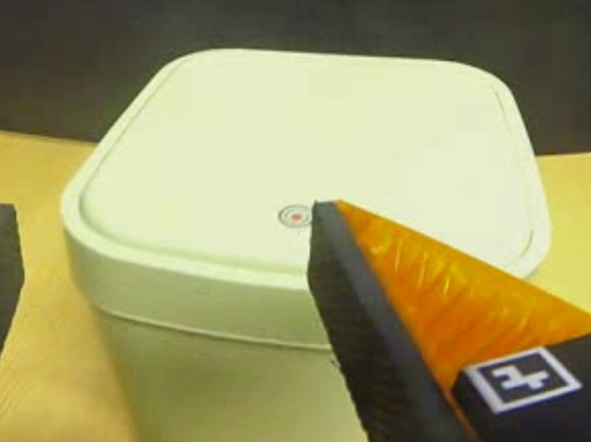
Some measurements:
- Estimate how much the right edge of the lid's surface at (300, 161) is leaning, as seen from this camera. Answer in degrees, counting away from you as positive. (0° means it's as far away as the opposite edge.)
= 4
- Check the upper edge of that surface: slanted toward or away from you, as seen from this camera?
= away
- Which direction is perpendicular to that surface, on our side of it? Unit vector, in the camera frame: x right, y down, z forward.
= [0.05, -0.72, -0.69]
